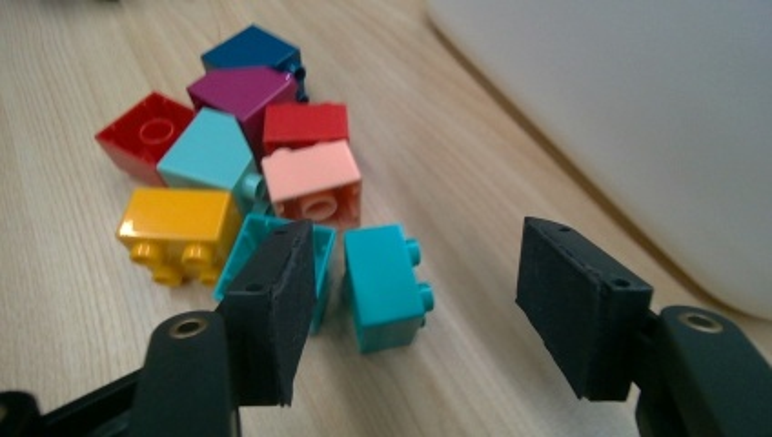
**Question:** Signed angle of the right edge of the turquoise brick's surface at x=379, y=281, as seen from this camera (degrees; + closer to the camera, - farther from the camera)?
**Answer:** -3

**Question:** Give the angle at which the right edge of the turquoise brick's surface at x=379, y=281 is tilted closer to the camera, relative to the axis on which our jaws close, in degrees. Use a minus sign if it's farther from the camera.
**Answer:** -3

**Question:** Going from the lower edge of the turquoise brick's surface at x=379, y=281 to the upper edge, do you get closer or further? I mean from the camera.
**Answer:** further

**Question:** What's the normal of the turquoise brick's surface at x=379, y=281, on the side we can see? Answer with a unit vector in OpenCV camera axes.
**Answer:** [0.06, -0.53, -0.85]

